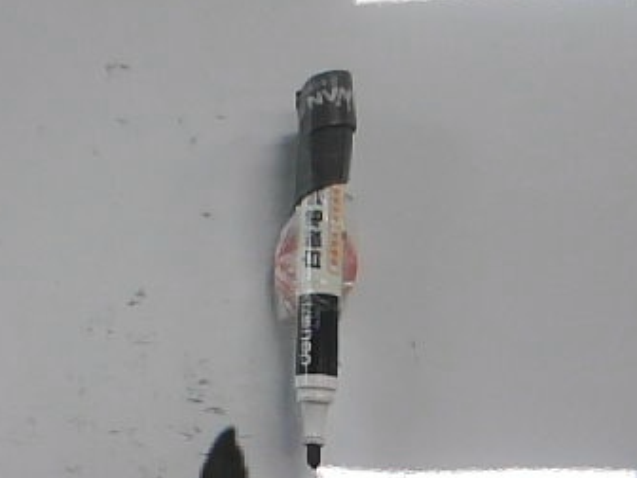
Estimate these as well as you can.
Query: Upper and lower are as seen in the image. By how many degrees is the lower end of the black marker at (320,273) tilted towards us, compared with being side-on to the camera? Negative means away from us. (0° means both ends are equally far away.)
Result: 15
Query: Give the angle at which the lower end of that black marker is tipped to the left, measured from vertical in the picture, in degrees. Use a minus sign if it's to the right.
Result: 2
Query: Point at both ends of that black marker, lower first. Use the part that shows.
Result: (312,467) and (329,71)
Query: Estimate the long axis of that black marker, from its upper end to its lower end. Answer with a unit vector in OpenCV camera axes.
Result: (-0.03, 0.96, -0.29)
